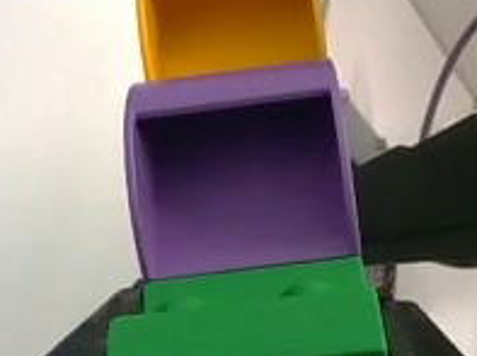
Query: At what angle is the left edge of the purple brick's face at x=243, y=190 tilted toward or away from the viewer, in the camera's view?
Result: 4° away from the viewer.
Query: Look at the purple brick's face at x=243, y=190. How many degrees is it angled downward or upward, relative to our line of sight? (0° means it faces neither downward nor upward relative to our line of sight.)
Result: 17° upward.
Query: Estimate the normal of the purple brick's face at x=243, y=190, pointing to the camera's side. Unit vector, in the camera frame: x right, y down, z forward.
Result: x=-0.08, y=-0.31, z=-0.95
